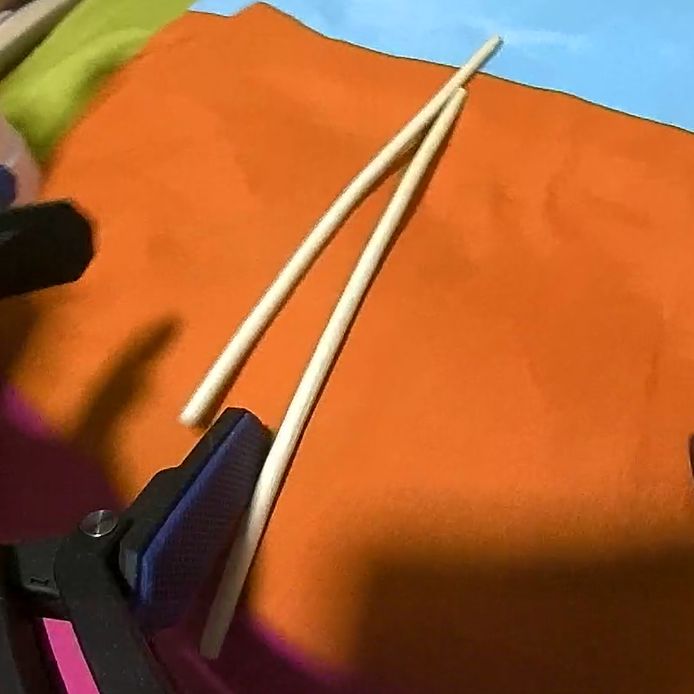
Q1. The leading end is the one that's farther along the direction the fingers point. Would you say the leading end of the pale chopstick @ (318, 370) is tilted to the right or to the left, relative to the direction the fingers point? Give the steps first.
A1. Ends: upper (460, 87); lower (203, 656)
Axis, lower to upper (right, down, forward): (0.39, -0.85, 0.36)
Fingers: (0.23, -0.41, 0.88)
Result: Right

